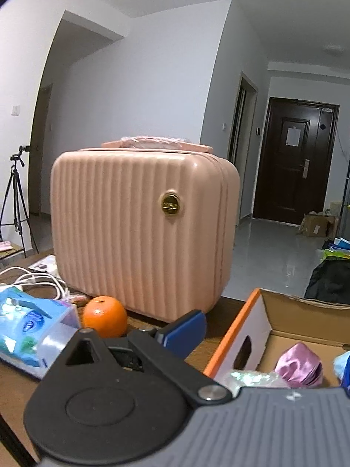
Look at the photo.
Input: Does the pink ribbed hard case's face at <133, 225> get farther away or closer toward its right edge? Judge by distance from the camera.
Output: Closer.
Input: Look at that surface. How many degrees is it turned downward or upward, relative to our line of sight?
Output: 14° down.
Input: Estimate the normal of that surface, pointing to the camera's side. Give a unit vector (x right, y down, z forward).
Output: [-0.47, 0.22, -0.85]
